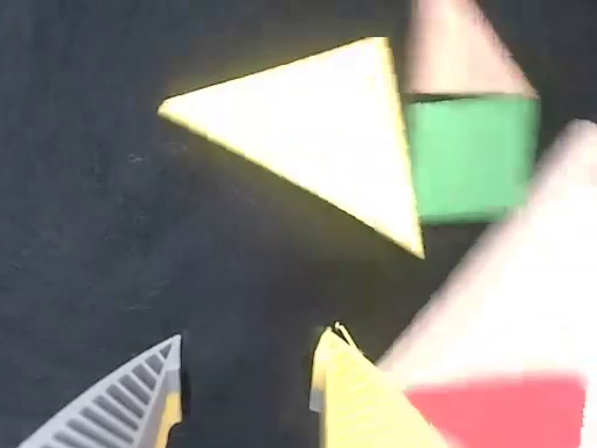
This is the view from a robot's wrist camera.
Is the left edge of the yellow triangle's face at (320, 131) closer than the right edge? yes
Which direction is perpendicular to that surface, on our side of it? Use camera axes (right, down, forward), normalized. (0.18, 0.12, -0.98)
